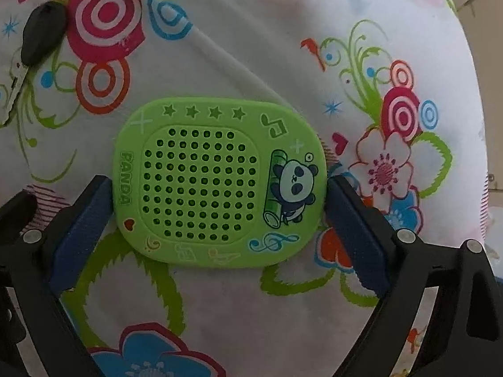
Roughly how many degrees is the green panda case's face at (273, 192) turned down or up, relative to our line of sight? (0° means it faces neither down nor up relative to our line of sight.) 8° down
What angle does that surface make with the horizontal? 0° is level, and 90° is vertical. 1°
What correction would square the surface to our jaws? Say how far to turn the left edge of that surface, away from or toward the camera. Turn it 1° toward the camera
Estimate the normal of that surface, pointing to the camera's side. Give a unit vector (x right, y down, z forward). (0.10, 0.12, -0.99)
